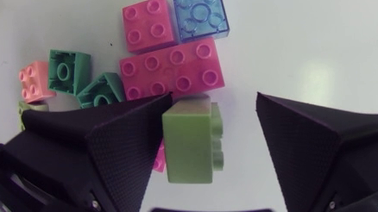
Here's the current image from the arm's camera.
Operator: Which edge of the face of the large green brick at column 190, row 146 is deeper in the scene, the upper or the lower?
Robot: The lower edge
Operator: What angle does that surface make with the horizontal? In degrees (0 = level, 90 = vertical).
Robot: 1°
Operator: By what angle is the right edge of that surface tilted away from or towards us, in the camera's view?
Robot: Towards us by 6°
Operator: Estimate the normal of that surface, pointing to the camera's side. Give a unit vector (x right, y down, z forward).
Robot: [-0.11, 0.18, -0.98]
